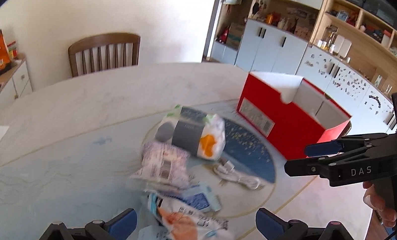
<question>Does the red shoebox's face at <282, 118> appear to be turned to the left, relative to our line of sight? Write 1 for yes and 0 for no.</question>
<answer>1</answer>
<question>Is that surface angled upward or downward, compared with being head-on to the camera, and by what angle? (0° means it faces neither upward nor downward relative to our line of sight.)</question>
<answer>9 deg downward</answer>
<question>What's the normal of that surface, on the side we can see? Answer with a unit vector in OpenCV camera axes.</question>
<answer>x=-0.83, y=0.18, z=-0.53</answer>
